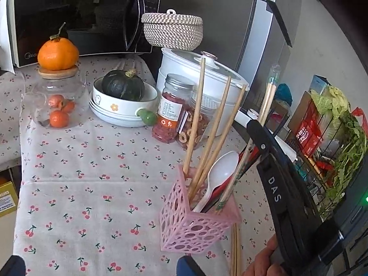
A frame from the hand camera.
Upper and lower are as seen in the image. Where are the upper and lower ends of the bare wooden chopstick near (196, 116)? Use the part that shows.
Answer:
(203, 57) and (183, 176)
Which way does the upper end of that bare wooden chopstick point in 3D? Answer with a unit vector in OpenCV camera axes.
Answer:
(0.21, -0.96, -0.21)
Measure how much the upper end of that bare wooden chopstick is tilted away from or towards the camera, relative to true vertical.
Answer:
17 degrees away.
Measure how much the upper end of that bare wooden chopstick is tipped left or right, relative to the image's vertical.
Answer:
9 degrees right.
